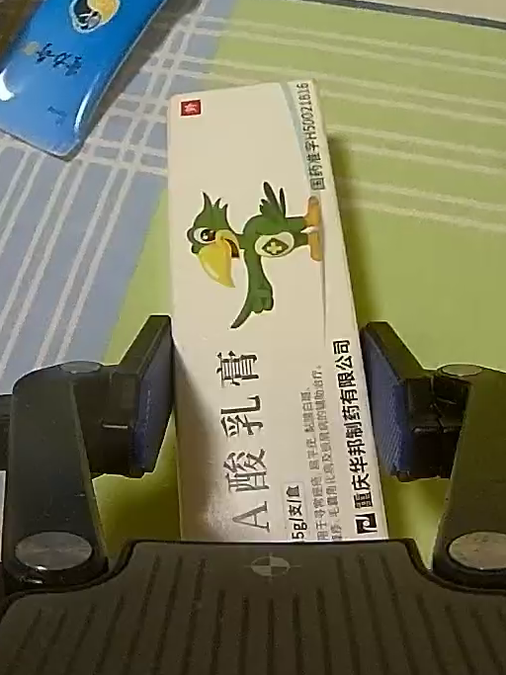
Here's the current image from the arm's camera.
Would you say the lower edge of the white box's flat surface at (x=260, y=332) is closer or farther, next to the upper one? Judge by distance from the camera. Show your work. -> Normal (right, down, forward): (-0.08, -0.35, -0.93)
Result: closer
